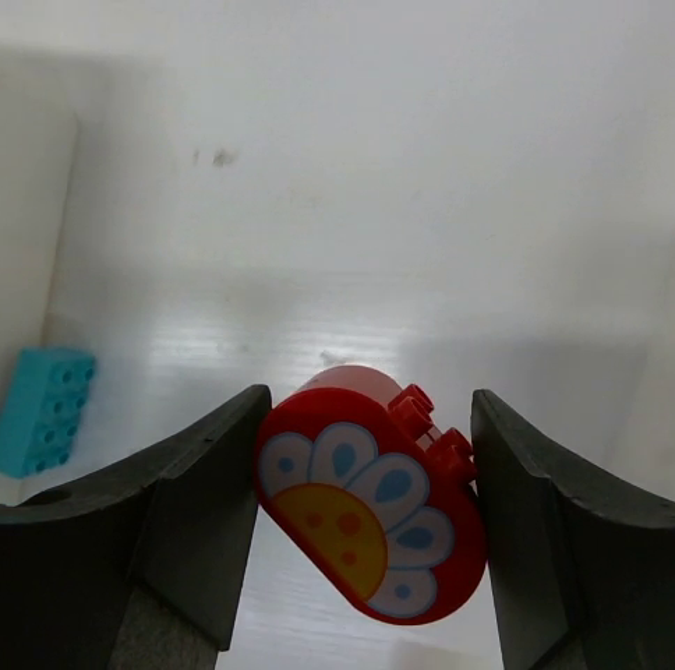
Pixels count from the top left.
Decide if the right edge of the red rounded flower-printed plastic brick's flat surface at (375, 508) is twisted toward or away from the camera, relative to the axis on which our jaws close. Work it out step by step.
Normal (right, down, forward): (-0.27, 0.13, -0.95)
Line between the fingertips: (0.99, 0.00, -0.11)
Result: Toward.
